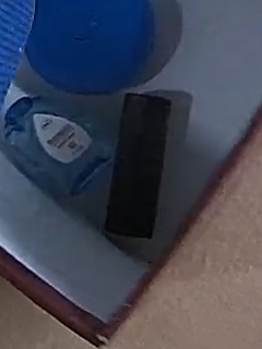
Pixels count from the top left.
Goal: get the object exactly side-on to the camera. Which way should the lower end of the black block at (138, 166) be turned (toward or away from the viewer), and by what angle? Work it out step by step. Ends: lower (128, 240); upper (148, 91)
Axis, upper to lower (right, down, forward): x=-0.14, y=0.99, z=0.08
Result: Turn it toward the viewer by 4°
